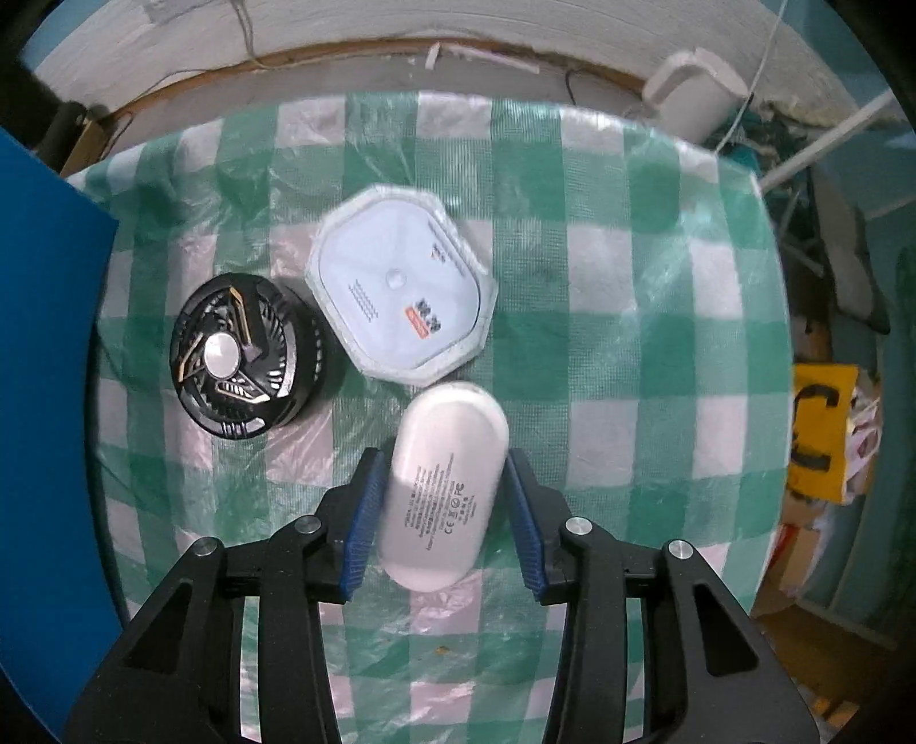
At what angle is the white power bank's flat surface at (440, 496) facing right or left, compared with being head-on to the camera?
right by 1 degree
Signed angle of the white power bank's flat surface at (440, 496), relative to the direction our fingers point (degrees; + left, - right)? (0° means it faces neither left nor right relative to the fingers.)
-1
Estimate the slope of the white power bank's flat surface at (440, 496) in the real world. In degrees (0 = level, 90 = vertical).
2 degrees
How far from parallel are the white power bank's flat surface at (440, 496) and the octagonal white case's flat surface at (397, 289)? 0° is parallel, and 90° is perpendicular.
4 degrees
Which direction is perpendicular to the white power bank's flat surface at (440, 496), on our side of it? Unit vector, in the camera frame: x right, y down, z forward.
[0.07, 0.00, -1.00]
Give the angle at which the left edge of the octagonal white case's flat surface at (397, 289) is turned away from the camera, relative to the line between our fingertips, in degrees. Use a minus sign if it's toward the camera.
0
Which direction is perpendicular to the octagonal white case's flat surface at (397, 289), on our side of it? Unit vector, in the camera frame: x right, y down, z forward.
[0.05, 0.06, -1.00]
